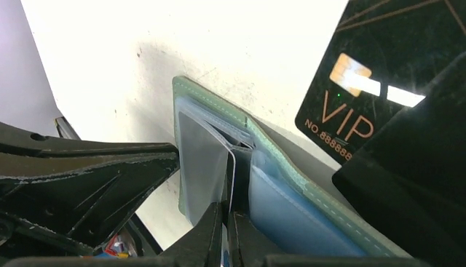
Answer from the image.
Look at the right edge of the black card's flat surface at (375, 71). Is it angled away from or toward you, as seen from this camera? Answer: Toward me.
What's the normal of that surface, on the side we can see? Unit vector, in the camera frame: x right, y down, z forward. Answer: x=-0.77, y=0.28, z=-0.58
